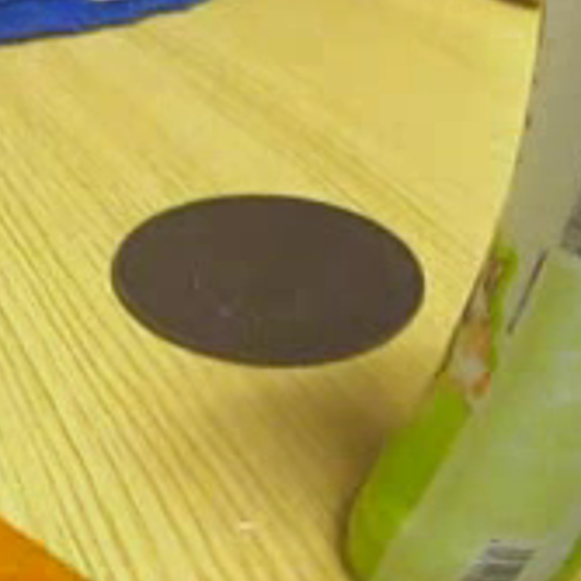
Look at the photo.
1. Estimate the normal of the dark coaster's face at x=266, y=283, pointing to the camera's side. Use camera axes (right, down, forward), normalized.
[0.14, -0.77, -0.62]
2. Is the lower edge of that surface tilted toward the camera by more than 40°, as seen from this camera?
yes
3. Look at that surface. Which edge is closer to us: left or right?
left
